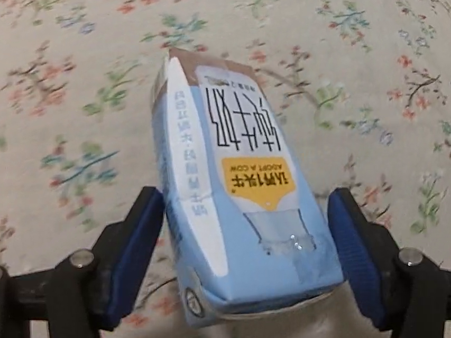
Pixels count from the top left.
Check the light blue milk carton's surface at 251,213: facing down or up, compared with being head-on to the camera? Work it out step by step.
Normal (right, down, forward): (0.25, -0.54, -0.80)
Result: Up.
